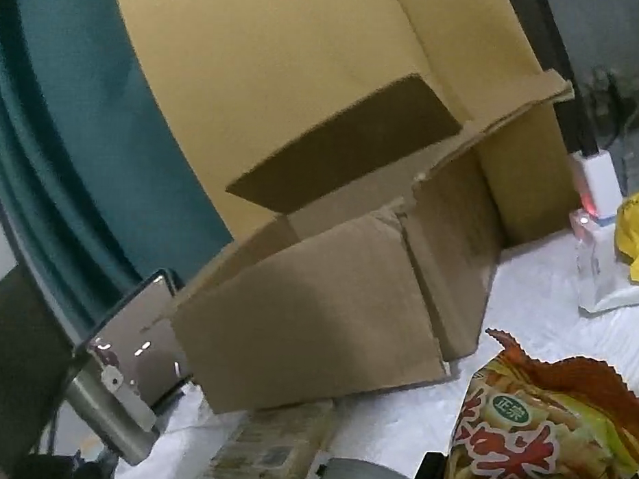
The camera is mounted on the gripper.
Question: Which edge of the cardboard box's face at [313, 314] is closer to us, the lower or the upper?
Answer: upper

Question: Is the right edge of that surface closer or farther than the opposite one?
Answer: closer

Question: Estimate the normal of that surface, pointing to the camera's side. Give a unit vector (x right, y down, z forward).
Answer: x=-0.54, y=0.19, z=-0.82

